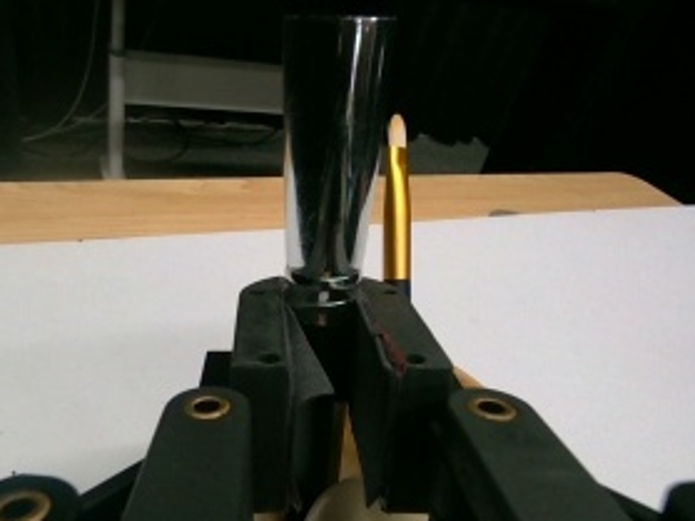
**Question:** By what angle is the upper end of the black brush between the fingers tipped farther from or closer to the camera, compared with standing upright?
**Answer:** 8 deg farther from the camera

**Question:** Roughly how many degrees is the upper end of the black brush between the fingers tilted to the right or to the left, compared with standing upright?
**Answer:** 14 deg to the left

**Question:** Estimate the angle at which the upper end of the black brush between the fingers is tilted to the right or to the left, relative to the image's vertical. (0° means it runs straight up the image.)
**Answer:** 2 deg to the right

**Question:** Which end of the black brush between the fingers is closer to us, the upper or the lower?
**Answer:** the upper end

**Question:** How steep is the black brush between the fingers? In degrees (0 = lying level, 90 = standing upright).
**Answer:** 74 deg

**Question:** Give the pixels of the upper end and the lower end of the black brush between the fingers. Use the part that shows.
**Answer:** (x=337, y=15) and (x=327, y=310)

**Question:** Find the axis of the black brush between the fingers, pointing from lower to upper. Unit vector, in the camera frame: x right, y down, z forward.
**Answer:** [0.04, -0.90, -0.42]

